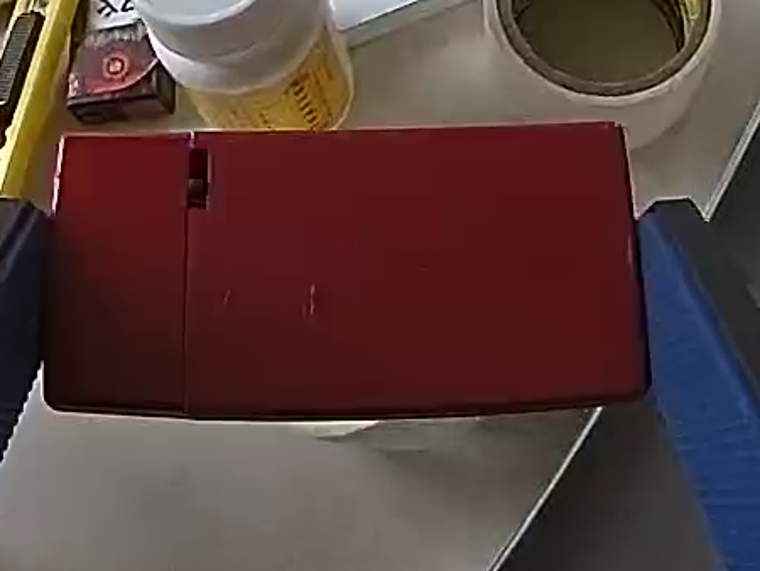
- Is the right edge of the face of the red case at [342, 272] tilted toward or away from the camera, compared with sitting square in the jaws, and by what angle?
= toward the camera by 1 degree
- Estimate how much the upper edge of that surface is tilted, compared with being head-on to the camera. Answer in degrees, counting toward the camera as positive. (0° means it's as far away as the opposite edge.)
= -10
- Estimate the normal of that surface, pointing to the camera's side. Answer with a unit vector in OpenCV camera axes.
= x=0.01, y=-0.16, z=-0.99
